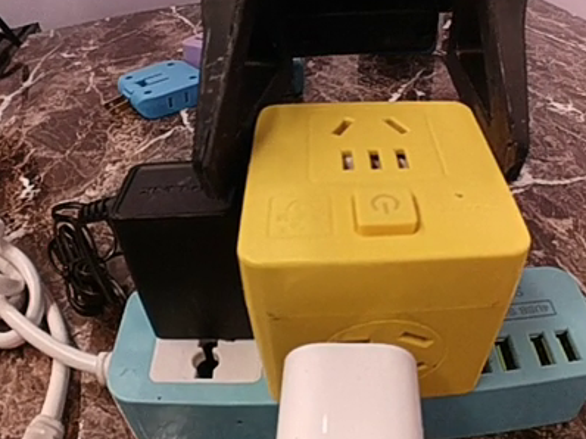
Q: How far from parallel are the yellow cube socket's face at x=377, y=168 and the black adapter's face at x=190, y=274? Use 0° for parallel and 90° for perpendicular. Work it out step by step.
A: Normal (right, down, forward): (-0.04, -0.72, -0.70)
Other normal: (0.00, 0.61, -0.79)
Result: 84 degrees
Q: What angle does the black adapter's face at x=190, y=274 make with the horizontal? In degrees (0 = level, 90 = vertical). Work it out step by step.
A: Normal (right, down, forward): (0.00, 0.61, -0.79)
Up: (-0.04, -0.78, -0.62)
Result: 89 degrees
